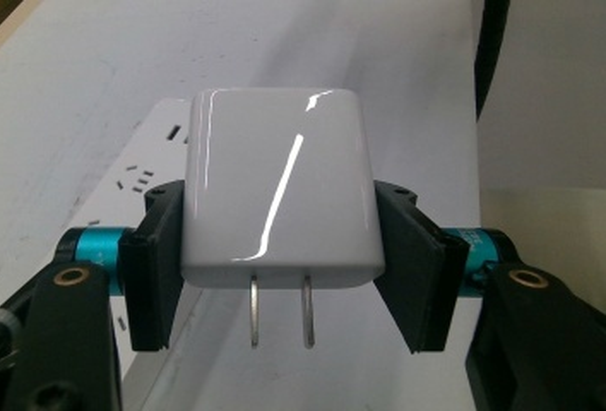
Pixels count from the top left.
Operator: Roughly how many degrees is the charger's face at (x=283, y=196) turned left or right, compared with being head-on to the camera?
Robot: right by 6 degrees
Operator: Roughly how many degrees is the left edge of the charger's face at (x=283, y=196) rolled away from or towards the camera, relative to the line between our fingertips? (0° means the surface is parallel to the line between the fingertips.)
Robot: 0 degrees
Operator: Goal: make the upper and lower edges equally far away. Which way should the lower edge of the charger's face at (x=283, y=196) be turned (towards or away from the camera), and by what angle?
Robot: turn it away from the camera by 21 degrees
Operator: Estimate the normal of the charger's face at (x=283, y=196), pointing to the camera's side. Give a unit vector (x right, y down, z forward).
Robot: x=0.15, y=-0.34, z=-0.93
